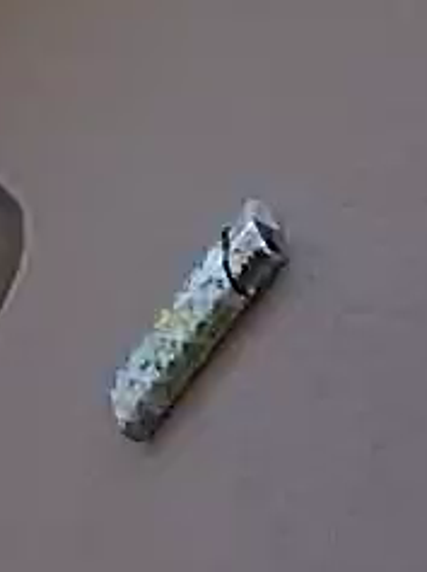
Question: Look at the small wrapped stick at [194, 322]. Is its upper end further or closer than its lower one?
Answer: Closer

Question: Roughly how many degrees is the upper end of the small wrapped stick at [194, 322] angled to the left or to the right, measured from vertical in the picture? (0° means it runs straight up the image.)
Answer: Right by 37°

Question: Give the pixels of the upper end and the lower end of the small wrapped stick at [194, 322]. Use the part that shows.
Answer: [276, 217] and [117, 429]

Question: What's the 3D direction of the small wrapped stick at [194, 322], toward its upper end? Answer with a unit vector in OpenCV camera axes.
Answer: x=0.59, y=-0.68, z=-0.44

